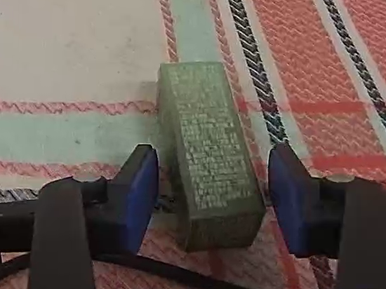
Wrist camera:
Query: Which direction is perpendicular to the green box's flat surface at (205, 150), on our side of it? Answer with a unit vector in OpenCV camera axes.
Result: [0.07, -0.56, -0.82]
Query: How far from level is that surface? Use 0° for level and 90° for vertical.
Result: 5°
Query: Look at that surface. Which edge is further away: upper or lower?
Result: upper
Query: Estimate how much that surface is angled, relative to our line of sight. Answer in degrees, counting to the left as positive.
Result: -6
